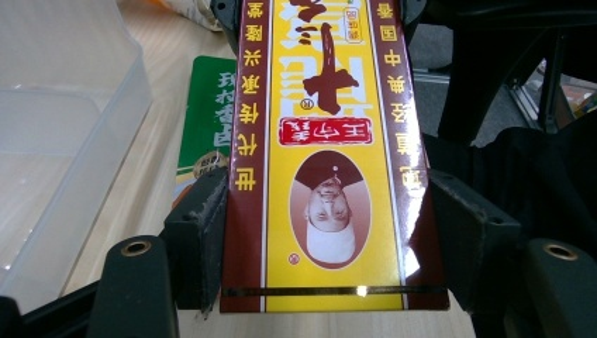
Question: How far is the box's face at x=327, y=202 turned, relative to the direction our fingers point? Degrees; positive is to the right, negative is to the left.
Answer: 0

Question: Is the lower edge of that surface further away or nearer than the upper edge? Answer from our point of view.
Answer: nearer

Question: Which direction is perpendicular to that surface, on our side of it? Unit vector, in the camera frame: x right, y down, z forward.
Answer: (0.00, -0.34, -0.94)

